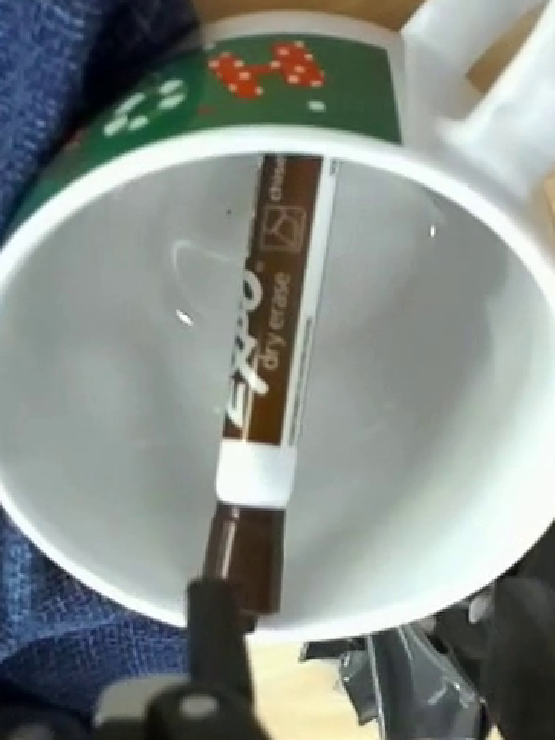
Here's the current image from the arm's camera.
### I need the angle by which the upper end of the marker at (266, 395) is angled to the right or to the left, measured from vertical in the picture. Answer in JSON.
{"direction": "right", "degrees": 7}

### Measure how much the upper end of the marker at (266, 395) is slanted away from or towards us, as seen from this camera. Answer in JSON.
{"direction": "away", "degrees": 3}

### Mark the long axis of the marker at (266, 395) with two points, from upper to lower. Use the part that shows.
(297, 154) and (237, 623)

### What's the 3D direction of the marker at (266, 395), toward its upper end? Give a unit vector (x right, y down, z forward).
[0.12, -0.99, 0.08]

